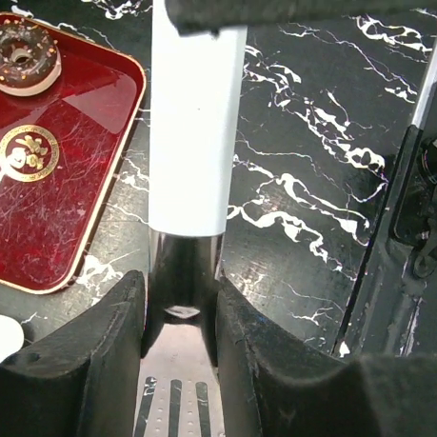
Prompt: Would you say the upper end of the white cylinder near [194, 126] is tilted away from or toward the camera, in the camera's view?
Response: Toward.

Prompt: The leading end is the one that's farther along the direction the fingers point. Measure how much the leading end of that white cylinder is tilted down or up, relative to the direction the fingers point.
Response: 62 deg up.

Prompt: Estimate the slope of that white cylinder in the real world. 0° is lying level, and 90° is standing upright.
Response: 33 deg.

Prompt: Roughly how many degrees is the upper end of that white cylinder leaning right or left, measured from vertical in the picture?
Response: 4 deg right.

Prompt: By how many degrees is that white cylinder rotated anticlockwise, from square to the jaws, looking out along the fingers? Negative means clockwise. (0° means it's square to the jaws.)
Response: -4

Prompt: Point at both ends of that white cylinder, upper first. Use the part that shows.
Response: [202, 2] and [186, 236]

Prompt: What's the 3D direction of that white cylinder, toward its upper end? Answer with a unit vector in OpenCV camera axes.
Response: [0.09, -0.94, -0.34]

